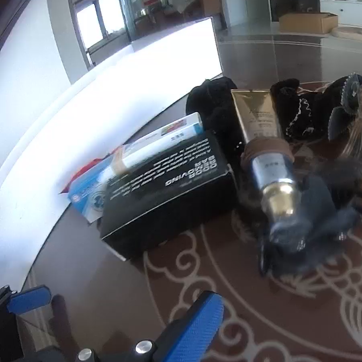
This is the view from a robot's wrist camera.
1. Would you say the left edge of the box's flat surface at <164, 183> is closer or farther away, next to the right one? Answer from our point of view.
Farther away.
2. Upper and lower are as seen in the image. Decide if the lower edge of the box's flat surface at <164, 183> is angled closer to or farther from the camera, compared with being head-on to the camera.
Closer to the camera.
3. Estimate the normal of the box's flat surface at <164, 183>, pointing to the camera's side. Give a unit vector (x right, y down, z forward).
[-0.43, -0.69, -0.58]
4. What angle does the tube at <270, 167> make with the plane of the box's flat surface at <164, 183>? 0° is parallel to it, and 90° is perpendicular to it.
4 deg.
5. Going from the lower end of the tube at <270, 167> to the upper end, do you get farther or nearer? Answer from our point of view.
Farther.
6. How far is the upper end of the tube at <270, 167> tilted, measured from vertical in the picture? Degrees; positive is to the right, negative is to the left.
-16
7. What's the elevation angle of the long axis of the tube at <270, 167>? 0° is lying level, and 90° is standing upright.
4 deg.
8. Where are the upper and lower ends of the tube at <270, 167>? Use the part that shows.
<248, 85> and <296, 250>
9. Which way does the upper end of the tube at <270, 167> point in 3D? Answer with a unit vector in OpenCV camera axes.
[0.02, -0.71, 0.70]
